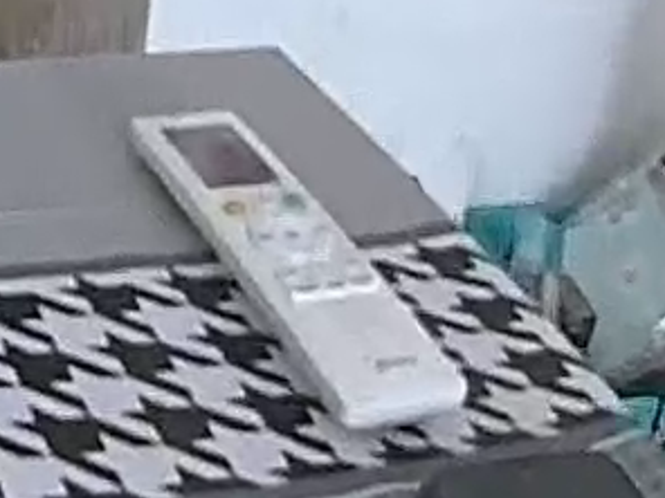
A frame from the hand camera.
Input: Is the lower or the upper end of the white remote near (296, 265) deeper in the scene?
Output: the upper end
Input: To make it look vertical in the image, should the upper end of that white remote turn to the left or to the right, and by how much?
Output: turn it 39° to the right
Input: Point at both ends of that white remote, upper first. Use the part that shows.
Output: (155, 99) and (429, 436)
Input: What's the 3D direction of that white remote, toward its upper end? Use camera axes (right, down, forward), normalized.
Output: [-0.49, -0.53, 0.70]
